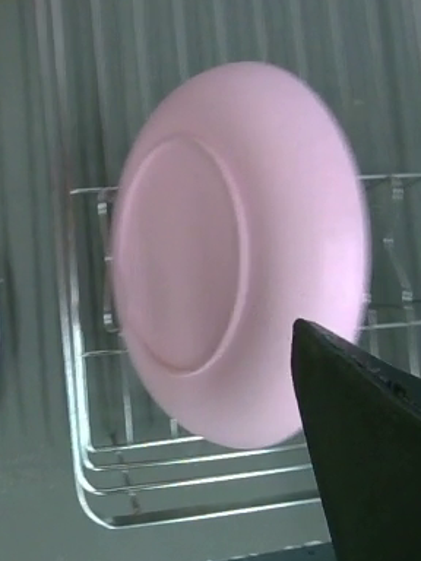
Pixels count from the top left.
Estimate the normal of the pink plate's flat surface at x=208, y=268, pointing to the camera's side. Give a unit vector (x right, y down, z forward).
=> [-0.79, 0.03, -0.62]
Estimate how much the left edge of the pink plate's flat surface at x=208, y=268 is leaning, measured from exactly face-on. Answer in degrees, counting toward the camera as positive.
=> -52
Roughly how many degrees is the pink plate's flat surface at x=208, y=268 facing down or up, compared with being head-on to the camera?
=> 1 deg down
